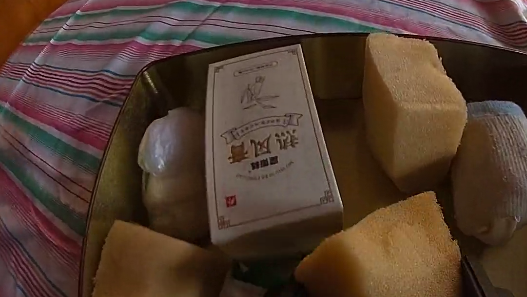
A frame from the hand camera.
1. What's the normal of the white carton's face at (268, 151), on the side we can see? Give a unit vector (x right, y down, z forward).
x=-0.22, y=-0.52, z=-0.83
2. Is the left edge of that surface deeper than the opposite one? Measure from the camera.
Yes
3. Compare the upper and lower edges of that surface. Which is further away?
Upper
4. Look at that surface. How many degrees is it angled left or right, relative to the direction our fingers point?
Right by 9 deg
